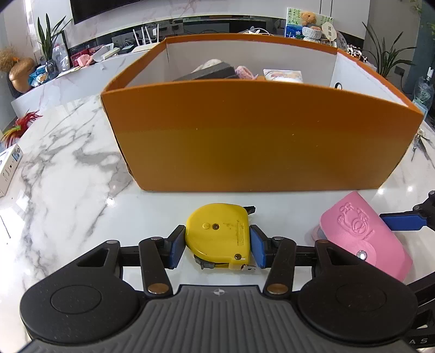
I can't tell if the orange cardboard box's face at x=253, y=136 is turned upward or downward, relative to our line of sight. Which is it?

Downward

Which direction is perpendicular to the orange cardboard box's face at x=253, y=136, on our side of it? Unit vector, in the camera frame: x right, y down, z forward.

x=-0.02, y=0.75, z=-0.67

